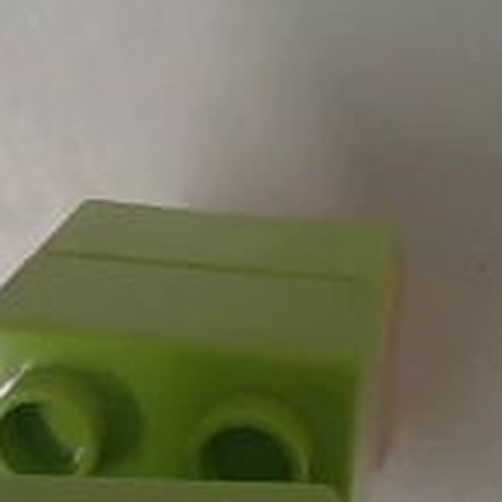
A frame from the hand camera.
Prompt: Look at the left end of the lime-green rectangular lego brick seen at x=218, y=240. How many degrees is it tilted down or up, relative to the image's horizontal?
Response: 6 degrees up

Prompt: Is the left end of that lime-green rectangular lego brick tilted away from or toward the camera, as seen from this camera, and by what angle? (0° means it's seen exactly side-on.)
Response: 1 degree away

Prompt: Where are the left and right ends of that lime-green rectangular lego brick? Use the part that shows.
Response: x=45, y=222 and x=395, y=260

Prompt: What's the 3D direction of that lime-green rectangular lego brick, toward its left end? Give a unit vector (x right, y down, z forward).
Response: x=-0.99, y=-0.11, z=-0.01

